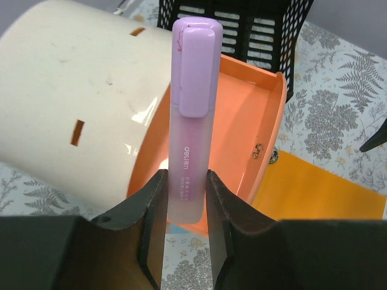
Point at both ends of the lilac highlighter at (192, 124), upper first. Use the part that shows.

(200, 17) and (184, 223)

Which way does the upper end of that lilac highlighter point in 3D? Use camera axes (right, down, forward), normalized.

x=0.07, y=-0.90, z=-0.42

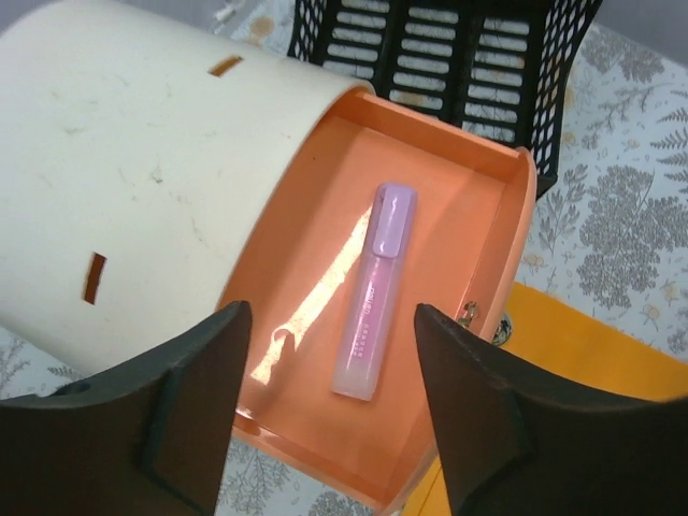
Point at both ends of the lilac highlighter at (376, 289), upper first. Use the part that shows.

(401, 184) and (350, 397)

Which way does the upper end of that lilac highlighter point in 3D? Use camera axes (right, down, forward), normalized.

x=0.25, y=-0.94, z=0.23

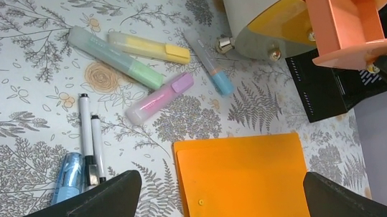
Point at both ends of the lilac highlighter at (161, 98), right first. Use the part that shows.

(192, 76) and (129, 119)

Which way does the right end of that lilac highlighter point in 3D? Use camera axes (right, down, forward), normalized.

x=0.62, y=-0.50, z=0.61

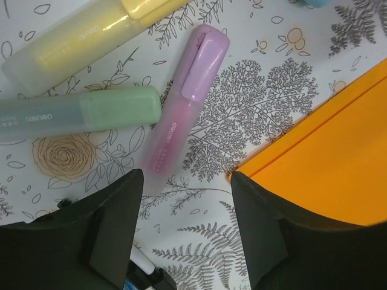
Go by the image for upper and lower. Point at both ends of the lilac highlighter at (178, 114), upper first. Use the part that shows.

(215, 29) and (144, 194)

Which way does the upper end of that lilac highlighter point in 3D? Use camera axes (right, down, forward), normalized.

x=0.41, y=-0.87, z=-0.27

